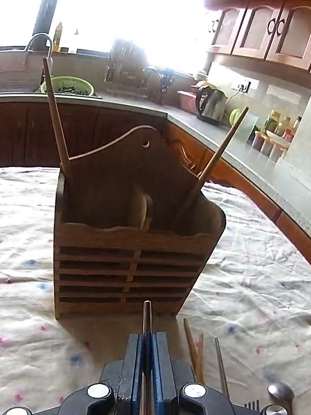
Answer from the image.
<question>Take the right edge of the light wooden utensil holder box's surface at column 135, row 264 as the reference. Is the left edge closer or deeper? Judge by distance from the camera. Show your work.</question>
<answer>Normal (right, down, forward): (0.25, 0.53, -0.81)
Result: closer</answer>
